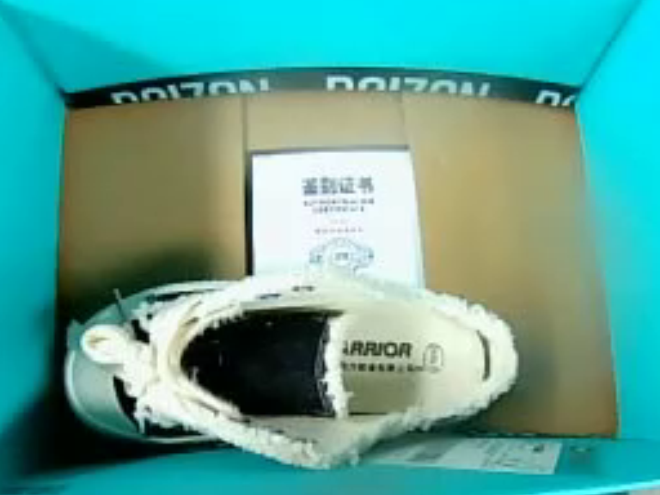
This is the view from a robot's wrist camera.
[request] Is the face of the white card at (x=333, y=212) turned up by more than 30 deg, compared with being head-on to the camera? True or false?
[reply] false
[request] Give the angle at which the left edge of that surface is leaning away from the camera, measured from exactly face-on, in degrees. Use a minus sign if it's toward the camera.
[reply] -1
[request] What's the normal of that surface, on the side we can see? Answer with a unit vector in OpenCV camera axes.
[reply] [0.00, -0.27, -0.96]
